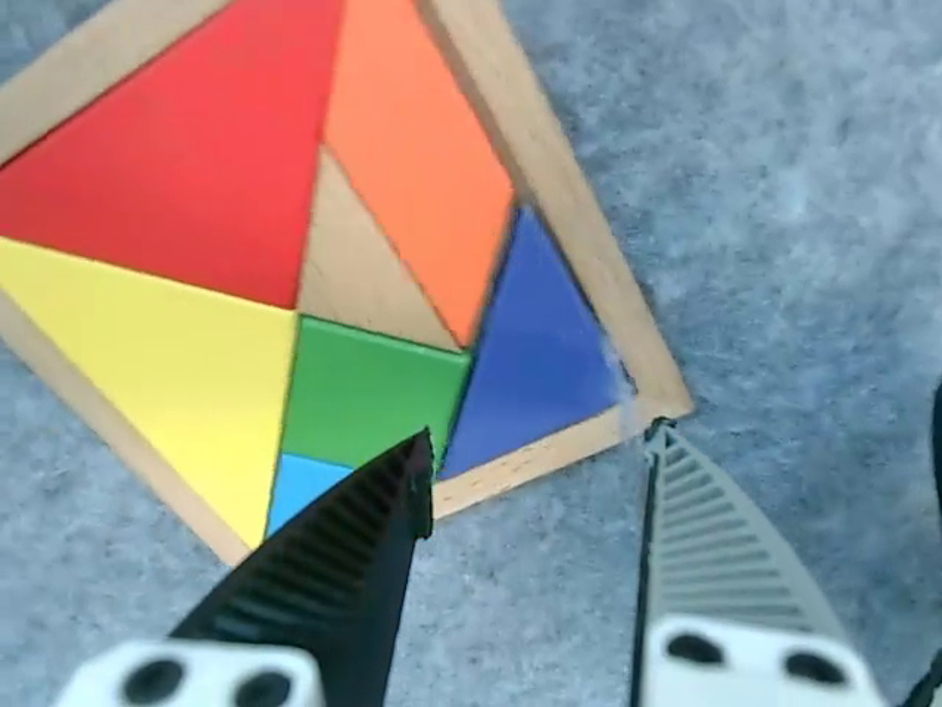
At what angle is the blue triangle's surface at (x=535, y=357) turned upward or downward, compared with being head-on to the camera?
28° downward
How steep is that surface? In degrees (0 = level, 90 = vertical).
1°
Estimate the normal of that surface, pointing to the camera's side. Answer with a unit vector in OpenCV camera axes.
[-0.01, 0.47, -0.88]
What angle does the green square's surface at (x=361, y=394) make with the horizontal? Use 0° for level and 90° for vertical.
1°
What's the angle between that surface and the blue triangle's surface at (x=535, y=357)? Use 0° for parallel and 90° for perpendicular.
1°
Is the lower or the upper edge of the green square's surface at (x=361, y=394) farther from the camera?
The lower edge
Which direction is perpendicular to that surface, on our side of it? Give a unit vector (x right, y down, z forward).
[-0.03, 0.47, -0.88]
